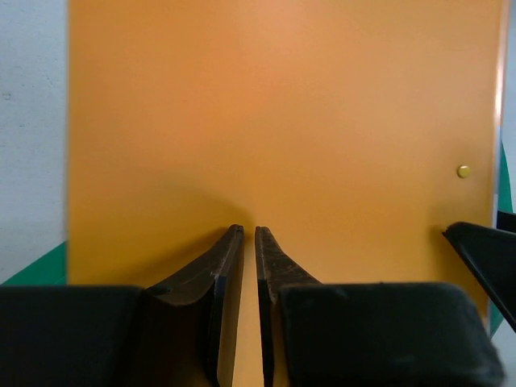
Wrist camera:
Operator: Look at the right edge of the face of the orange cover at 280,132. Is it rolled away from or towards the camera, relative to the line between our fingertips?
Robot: Away
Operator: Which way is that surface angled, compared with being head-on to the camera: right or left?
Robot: Right
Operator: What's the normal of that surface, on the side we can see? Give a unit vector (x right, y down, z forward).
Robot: (0.36, 0.06, -0.93)
